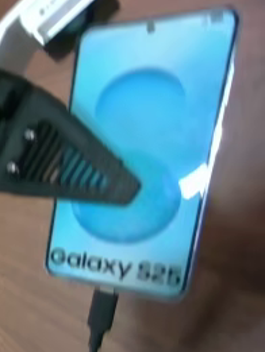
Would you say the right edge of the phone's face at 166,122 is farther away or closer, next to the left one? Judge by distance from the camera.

Closer

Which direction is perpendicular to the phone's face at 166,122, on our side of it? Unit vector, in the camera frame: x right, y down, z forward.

(-0.20, -0.07, -0.98)

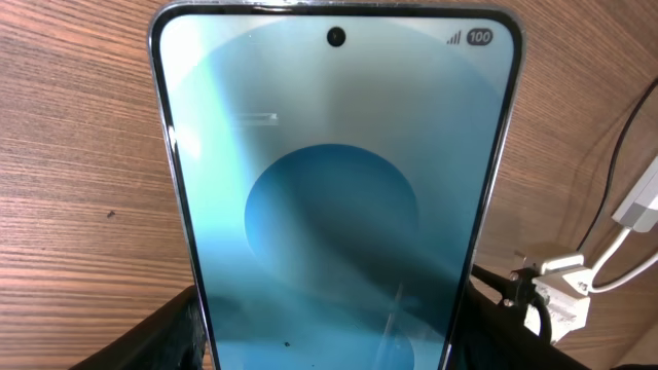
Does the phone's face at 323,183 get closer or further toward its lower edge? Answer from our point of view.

Further

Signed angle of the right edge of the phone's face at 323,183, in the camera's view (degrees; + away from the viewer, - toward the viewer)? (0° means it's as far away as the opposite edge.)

0

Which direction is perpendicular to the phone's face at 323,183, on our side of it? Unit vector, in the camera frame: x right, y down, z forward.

(0.02, 0.40, -0.92)

